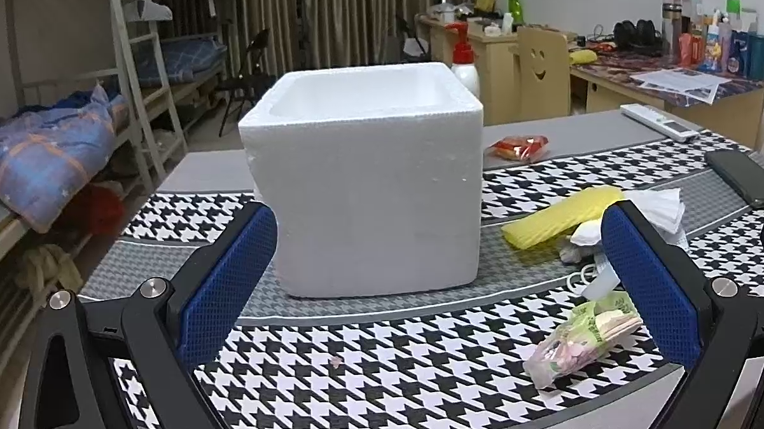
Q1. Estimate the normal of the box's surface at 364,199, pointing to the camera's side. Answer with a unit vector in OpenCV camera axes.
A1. [0.03, 0.53, -0.85]

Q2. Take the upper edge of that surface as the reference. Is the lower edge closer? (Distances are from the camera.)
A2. nope

